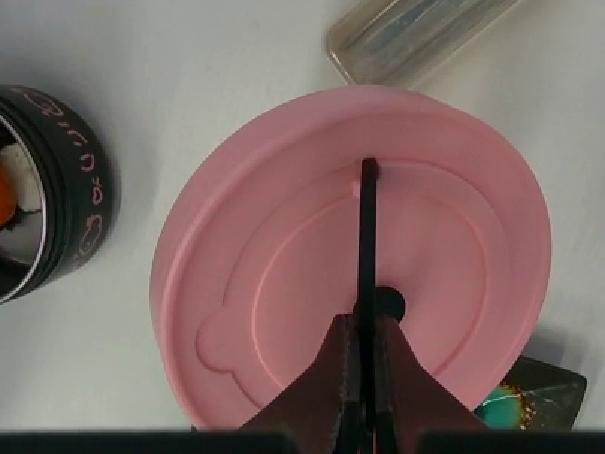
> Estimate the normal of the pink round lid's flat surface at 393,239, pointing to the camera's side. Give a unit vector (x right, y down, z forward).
[0.12, 0.41, -0.91]
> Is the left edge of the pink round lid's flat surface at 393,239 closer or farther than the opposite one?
closer
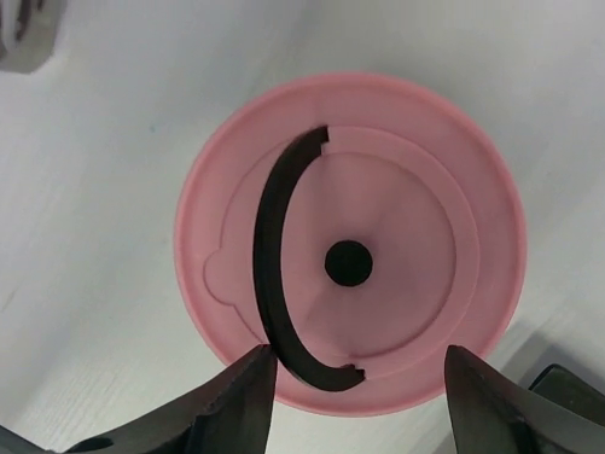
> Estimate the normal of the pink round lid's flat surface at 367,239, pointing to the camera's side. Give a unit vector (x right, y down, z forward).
[-0.17, 0.17, -0.97]
